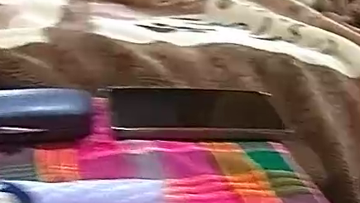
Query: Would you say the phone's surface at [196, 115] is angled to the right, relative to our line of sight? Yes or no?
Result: yes
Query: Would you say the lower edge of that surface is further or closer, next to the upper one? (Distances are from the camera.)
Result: closer
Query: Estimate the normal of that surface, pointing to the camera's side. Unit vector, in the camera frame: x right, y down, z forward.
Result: x=0.16, y=-0.86, z=-0.48
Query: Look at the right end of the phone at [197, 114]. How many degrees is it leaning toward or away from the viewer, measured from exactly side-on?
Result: away by 18°
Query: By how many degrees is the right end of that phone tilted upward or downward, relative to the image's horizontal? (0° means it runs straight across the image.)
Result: down by 2°
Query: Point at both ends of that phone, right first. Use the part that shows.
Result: [291, 119] and [103, 113]
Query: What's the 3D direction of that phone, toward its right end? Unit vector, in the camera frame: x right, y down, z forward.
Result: x=0.96, y=0.03, z=0.27
